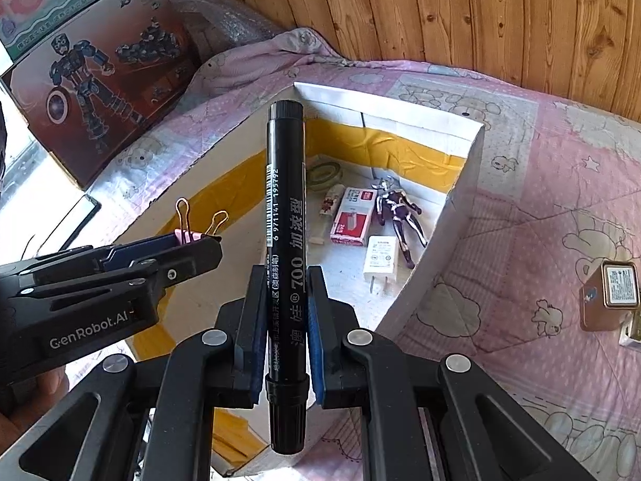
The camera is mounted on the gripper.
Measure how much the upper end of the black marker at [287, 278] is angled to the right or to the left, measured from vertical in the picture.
1 degree left.
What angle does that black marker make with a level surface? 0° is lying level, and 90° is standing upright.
32 degrees.
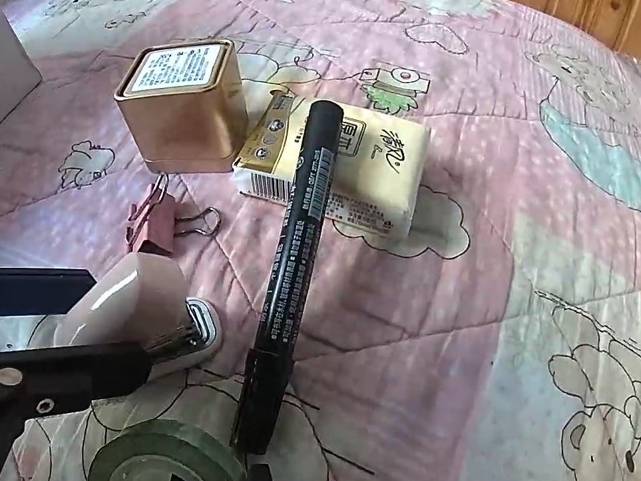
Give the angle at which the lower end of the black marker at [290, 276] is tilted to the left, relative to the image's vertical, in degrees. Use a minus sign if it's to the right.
13
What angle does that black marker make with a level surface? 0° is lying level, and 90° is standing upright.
15 degrees.
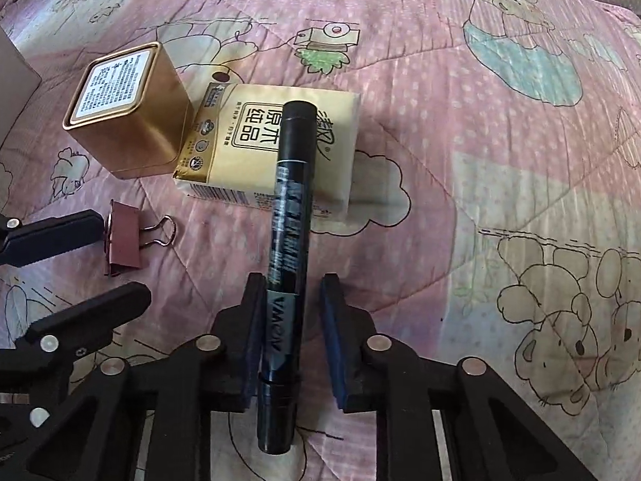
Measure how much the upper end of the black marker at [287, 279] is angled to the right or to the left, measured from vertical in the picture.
5 degrees right.
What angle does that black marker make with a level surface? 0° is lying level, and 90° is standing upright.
15 degrees.
